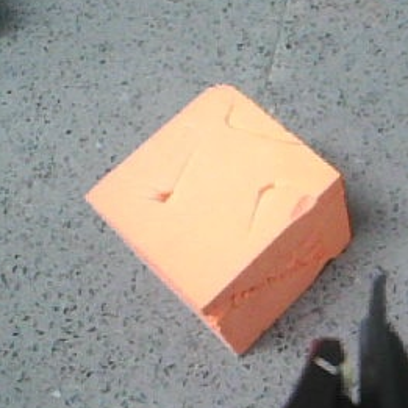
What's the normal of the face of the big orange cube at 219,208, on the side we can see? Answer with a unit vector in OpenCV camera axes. (-0.23, -0.43, -0.87)
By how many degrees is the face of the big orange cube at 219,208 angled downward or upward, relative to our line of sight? up by 26°
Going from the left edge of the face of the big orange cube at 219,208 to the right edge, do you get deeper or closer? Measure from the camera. closer
